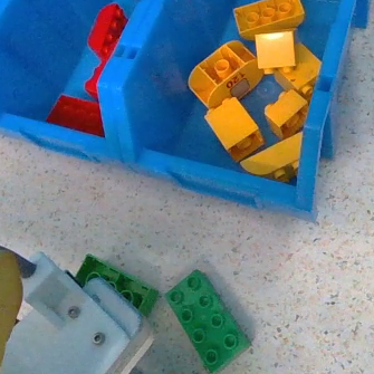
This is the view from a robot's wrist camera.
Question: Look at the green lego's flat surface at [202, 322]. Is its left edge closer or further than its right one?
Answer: further

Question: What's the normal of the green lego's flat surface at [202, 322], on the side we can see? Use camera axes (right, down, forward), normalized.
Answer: (-0.30, -0.33, -0.89)

